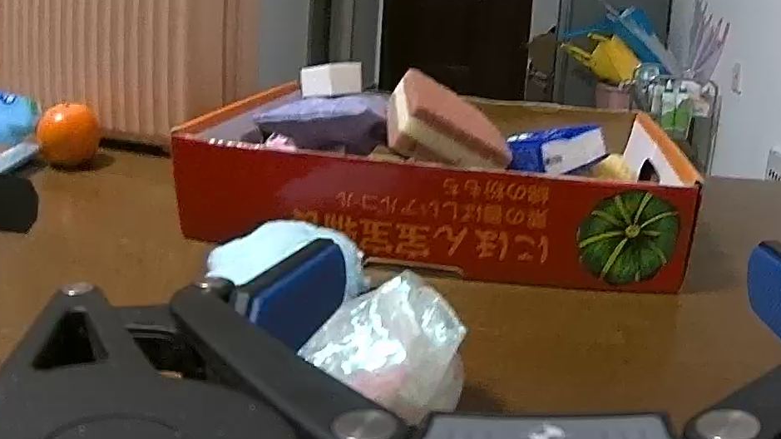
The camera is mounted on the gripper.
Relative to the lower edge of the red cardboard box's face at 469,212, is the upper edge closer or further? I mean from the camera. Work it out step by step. Normal (right, down, forward): x=-0.23, y=0.39, z=-0.89
Result: Closer
